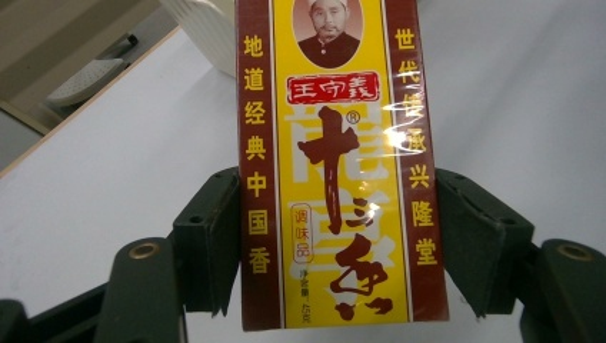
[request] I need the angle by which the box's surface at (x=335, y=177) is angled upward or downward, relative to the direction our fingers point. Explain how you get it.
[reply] Normal (right, down, forward): (-0.03, -0.11, -0.99)
Fingers: (0.00, -0.32, 0.95)
Result: 25 degrees upward
